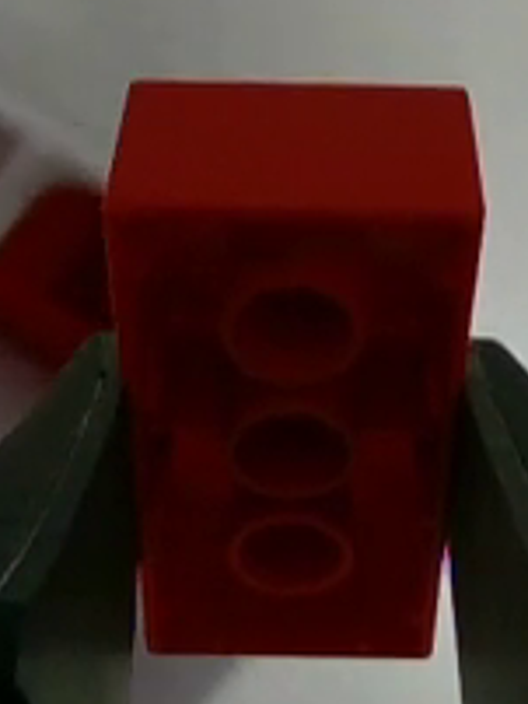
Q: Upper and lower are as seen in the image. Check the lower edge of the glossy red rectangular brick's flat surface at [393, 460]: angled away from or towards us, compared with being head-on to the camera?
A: away
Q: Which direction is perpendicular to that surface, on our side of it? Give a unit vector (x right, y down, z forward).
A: (0.00, 0.66, -0.75)
